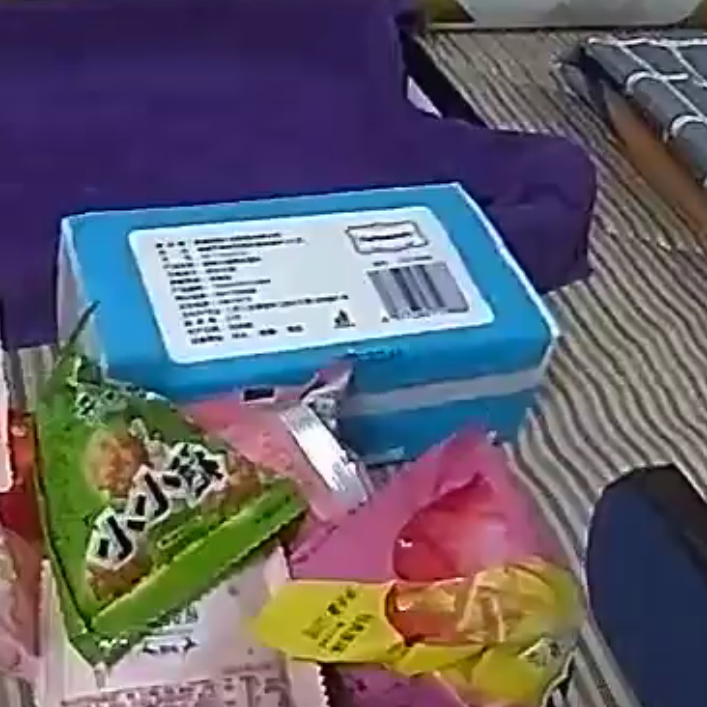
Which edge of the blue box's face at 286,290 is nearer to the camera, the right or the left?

Left.

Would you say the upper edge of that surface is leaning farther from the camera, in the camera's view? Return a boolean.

True

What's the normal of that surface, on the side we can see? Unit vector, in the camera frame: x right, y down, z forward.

[0.20, -0.69, -0.69]

